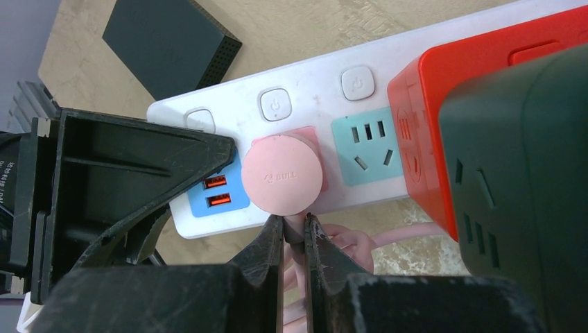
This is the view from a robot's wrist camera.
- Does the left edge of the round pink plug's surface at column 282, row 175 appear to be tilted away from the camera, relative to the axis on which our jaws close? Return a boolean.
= True
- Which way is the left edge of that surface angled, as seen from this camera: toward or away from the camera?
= Away from the camera
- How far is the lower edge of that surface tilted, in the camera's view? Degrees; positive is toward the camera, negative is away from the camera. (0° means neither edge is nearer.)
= -8
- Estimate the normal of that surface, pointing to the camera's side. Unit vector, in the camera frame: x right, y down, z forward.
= [-0.19, 0.10, -0.98]
